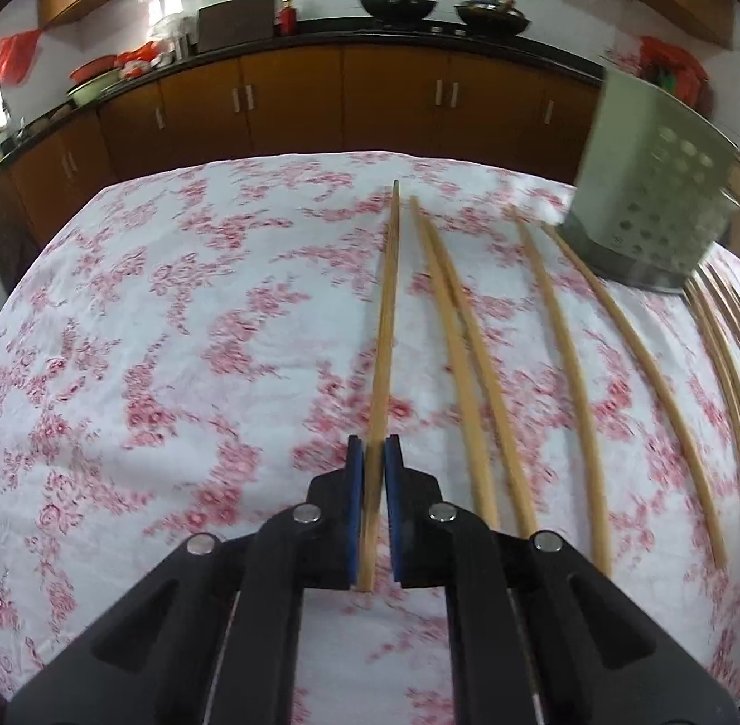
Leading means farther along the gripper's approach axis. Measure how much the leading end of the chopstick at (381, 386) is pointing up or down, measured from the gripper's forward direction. 40° up
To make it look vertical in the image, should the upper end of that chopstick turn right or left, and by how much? turn it 4° left
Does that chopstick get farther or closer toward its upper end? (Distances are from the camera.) farther
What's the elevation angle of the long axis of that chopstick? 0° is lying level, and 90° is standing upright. 1°
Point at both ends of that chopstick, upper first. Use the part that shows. (395, 180) and (364, 591)
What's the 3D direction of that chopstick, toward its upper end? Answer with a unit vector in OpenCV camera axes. (0.08, -0.81, 0.57)
